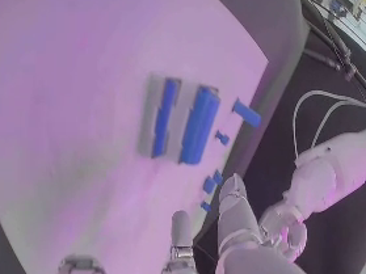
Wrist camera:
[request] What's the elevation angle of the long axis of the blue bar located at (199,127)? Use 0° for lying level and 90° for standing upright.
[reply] 0°
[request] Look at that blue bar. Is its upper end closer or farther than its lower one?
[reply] Closer
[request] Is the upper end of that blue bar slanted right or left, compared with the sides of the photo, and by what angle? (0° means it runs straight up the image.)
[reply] Right by 16°
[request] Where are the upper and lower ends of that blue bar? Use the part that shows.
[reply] (210,89) and (188,164)
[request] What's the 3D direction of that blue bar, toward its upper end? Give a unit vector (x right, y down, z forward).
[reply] (0.24, -0.88, -0.41)
